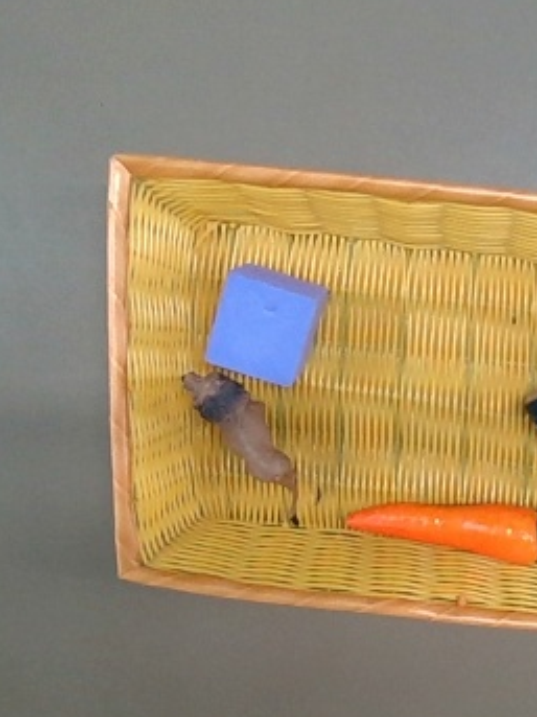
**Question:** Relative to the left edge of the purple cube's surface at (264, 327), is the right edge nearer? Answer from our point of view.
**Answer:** Yes.

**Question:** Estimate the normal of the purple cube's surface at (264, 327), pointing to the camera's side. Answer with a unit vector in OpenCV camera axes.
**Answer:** [-0.29, 0.06, -0.95]

